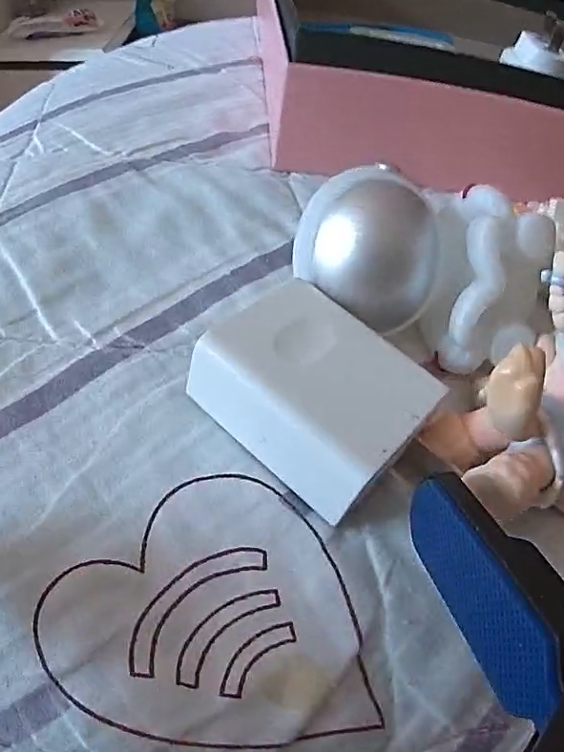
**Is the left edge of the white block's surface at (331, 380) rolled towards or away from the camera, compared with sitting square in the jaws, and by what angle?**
5 degrees towards the camera

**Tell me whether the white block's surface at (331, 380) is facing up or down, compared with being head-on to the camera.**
up

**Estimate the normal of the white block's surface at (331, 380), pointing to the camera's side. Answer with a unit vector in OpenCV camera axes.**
(0.24, -0.65, -0.72)

